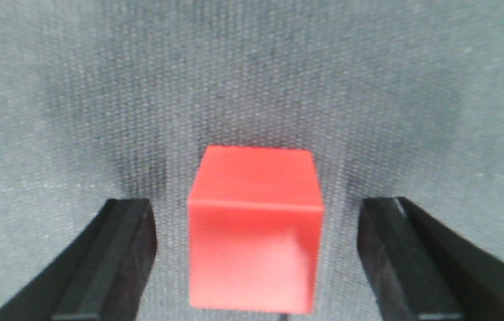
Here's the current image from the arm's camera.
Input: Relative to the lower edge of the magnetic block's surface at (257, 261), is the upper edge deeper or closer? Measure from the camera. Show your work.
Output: Normal (right, down, forward): x=-0.05, y=0.43, z=-0.90
Result: Closer
